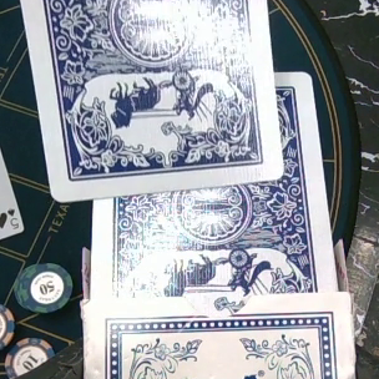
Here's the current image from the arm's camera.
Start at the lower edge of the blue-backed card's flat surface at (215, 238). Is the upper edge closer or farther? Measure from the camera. Farther.
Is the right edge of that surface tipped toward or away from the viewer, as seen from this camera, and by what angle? 0°.
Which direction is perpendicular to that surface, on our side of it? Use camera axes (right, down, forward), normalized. (-0.05, -0.49, -0.87)
